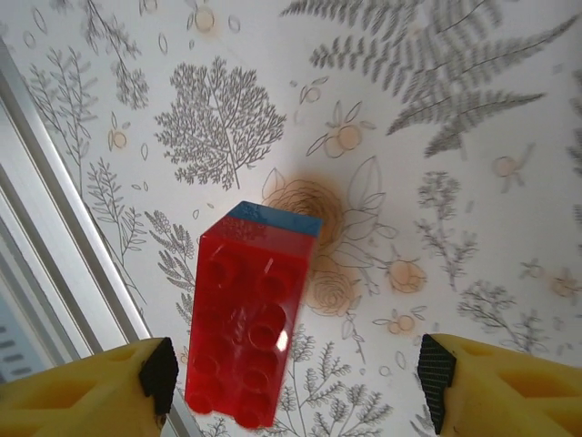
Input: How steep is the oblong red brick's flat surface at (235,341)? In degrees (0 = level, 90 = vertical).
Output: 1°
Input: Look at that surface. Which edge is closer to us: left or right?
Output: right
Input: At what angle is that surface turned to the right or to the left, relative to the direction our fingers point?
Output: 11° left
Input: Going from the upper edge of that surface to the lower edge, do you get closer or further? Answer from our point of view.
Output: further
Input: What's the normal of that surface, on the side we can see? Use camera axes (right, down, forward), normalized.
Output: (-0.19, 0.28, -0.94)
